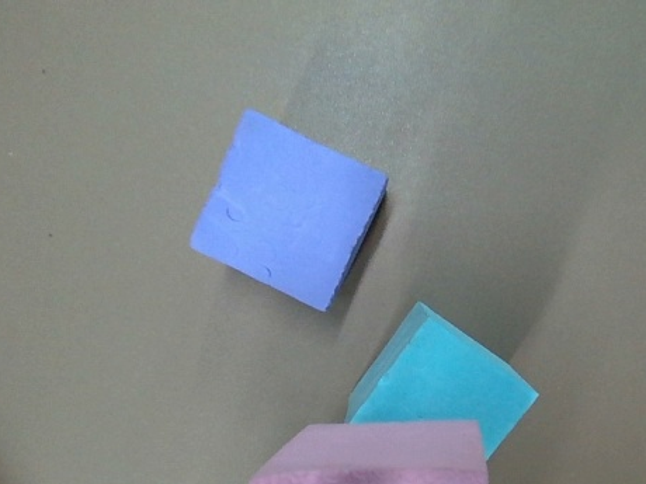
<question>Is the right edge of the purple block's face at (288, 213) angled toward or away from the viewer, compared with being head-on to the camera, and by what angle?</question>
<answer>toward by 10 degrees</answer>
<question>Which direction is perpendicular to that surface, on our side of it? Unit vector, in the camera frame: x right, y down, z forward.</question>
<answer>[-0.11, 0.02, -0.99]</answer>
